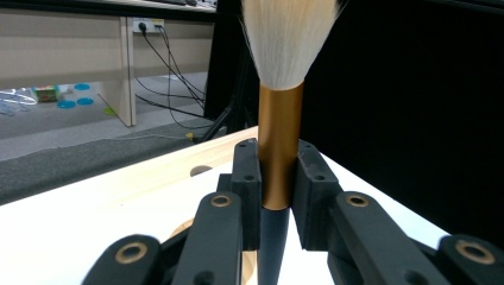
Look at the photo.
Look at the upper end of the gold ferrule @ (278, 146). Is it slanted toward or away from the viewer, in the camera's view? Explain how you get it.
Ends: upper (281, 82); lower (274, 210)
Axis, lower to upper (right, down, forward): [0.02, -0.94, -0.33]
Result: Toward.
